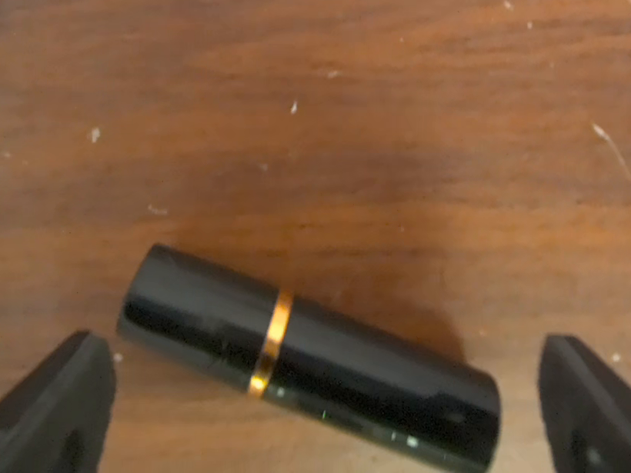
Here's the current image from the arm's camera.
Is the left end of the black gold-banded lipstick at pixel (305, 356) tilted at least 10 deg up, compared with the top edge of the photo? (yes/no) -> Yes
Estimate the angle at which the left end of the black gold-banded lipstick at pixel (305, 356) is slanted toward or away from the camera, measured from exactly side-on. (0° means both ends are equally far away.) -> 9 deg toward
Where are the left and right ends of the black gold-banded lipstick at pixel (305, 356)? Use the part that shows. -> (132, 281) and (497, 439)
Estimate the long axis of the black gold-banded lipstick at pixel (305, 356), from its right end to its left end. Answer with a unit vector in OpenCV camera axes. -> (-0.93, -0.35, -0.10)
